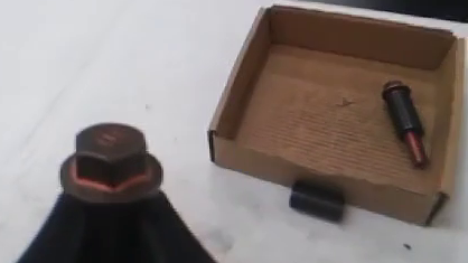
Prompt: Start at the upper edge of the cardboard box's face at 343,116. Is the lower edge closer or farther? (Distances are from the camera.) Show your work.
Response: Normal (right, down, forward): x=0.00, y=-0.63, z=-0.78
Result: closer

